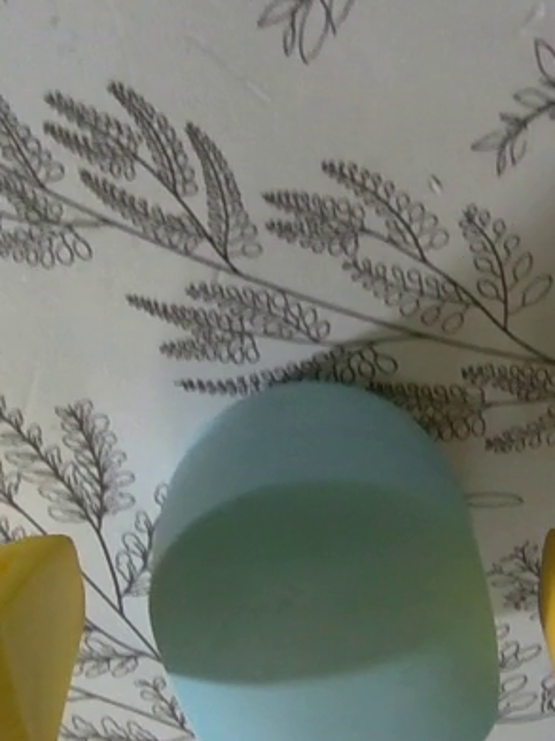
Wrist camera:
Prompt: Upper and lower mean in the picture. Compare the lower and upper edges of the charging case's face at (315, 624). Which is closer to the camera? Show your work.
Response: Normal (right, down, forward): x=-0.05, y=0.34, z=-0.94
Result: The upper edge.

